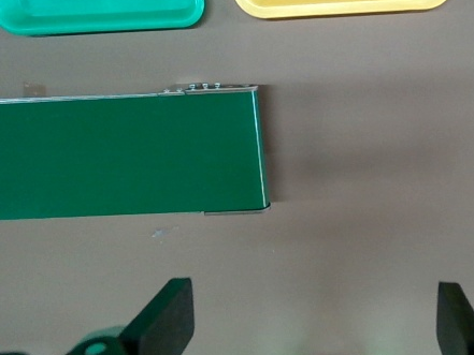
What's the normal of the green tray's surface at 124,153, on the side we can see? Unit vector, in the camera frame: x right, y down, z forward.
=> (-0.21, 0.37, -0.90)
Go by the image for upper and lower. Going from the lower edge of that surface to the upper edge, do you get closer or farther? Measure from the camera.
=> Closer.
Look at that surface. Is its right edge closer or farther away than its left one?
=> Closer.
